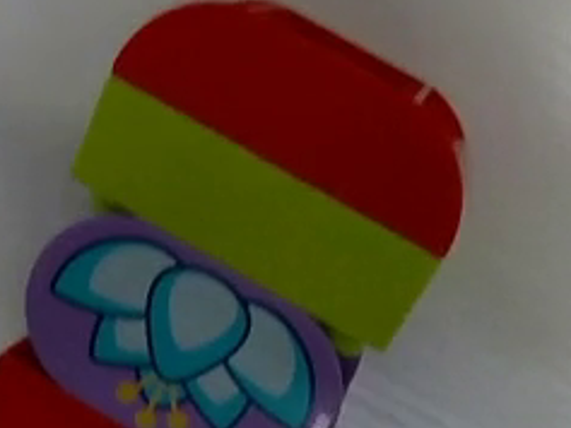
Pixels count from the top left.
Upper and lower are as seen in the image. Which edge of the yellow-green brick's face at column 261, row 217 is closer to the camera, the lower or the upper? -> upper
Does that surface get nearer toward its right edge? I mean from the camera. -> yes
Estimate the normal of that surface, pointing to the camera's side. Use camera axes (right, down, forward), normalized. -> (-0.17, 0.16, -0.97)
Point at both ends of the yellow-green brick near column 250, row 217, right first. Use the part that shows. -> column 407, row 313 and column 90, row 118
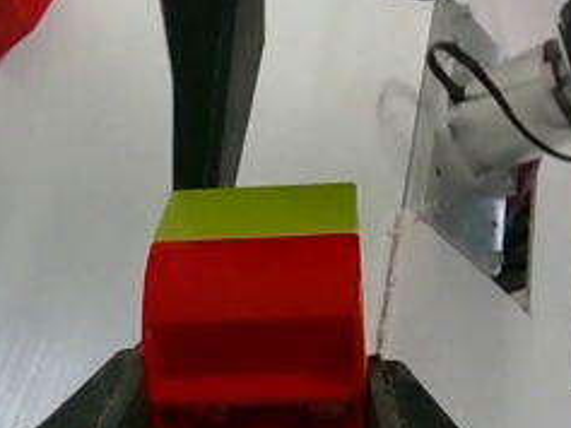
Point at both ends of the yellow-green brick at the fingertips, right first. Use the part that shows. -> column 356, row 206 and column 156, row 221
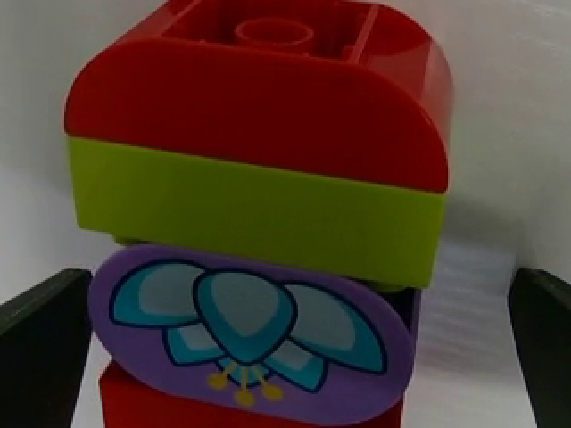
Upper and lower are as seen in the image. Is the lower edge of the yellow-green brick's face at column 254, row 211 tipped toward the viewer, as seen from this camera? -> no
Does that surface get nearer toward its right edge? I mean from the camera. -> yes
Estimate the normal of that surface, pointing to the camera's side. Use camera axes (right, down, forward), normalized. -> (-0.20, 0.53, -0.82)
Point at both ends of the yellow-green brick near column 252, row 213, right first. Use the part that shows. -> column 437, row 247 and column 60, row 178
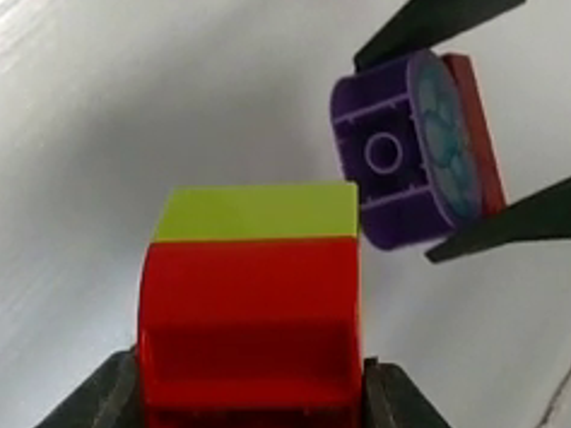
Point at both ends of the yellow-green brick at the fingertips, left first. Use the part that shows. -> column 153, row 217 and column 356, row 209
